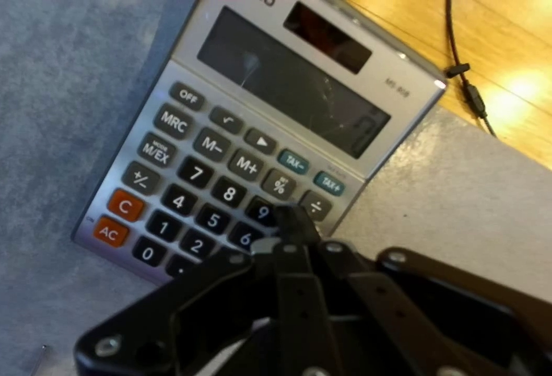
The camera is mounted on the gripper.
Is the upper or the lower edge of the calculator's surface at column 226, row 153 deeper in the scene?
The lower edge
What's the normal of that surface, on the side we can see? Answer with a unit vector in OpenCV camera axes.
[0.19, 0.24, -0.95]
